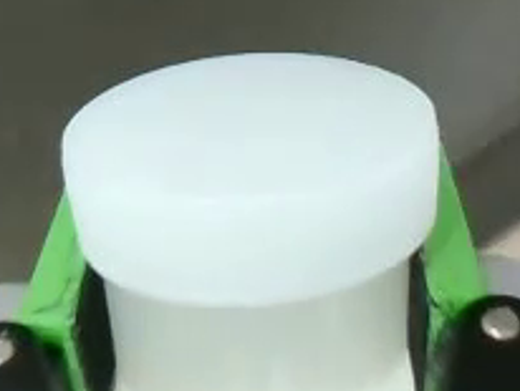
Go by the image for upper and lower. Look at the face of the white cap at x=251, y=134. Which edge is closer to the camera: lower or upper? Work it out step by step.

Normal (right, down, forward): (-0.08, -0.83, -0.56)
Result: Lower.

